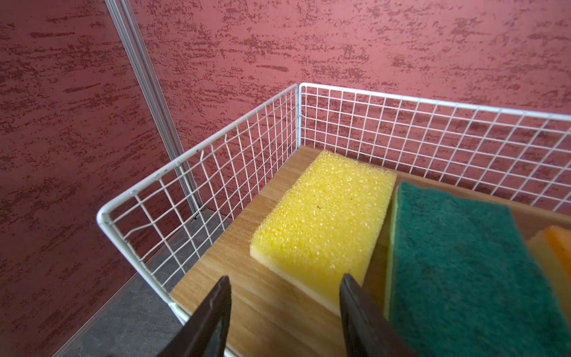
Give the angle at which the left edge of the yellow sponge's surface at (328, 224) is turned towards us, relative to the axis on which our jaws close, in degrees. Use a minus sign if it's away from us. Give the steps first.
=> Normal (right, down, forward): x=-0.02, y=-0.78, z=-0.62
Line between the fingertips: x=1.00, y=0.00, z=0.03
Result: -2
